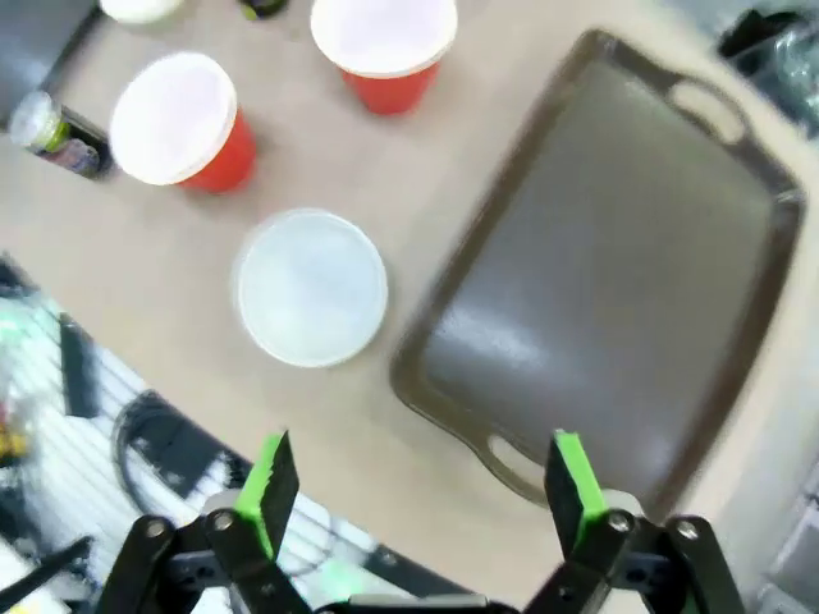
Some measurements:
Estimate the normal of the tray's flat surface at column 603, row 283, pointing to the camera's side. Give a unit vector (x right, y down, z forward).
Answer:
x=-0.04, y=-0.03, z=-1.00
